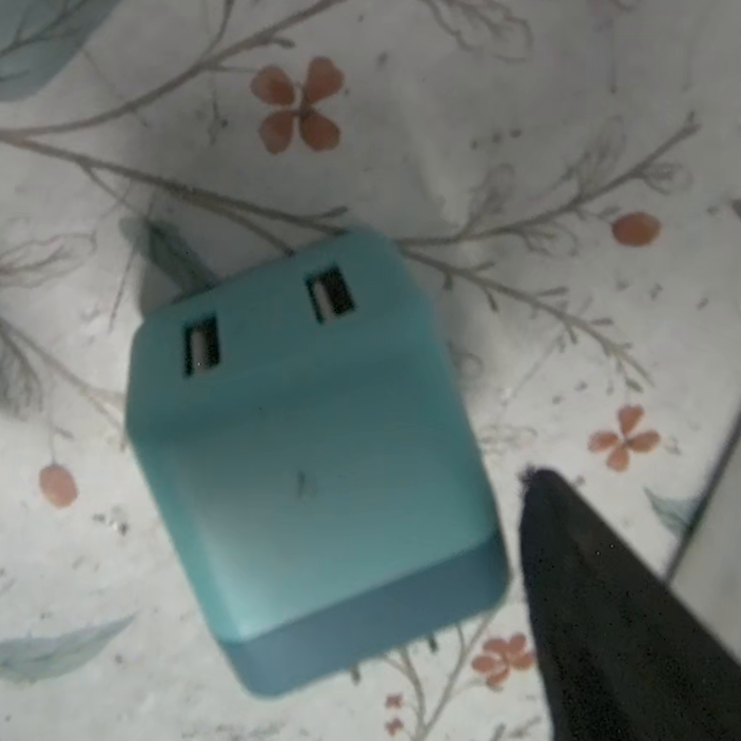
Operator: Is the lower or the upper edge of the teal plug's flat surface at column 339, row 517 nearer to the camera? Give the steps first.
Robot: Normal (right, down, forward): [0.25, 0.55, -0.79]
Result: Upper
